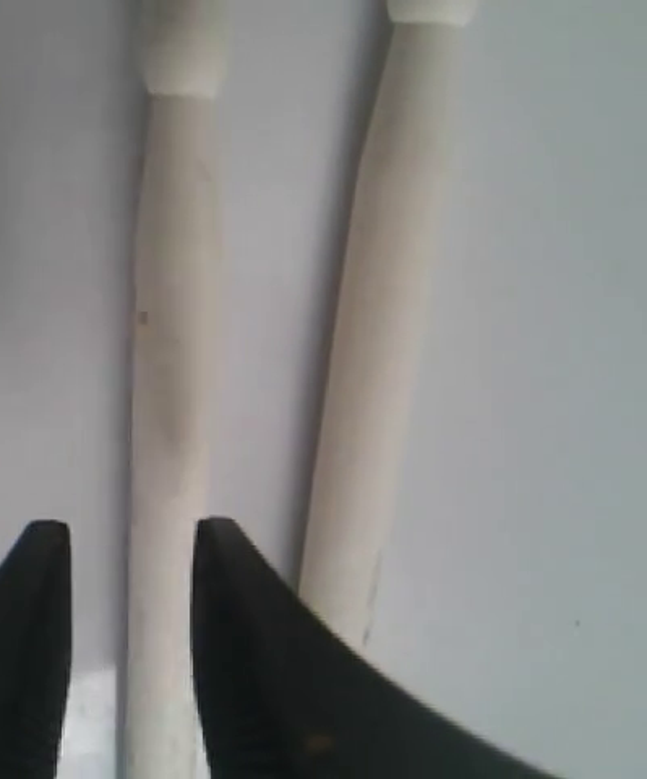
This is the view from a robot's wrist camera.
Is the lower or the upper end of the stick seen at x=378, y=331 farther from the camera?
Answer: lower
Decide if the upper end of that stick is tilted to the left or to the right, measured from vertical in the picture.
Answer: right
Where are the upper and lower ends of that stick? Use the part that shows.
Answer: x=427, y=0 and x=335, y=642
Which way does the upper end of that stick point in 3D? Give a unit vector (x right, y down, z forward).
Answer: x=0.12, y=-0.95, z=-0.29
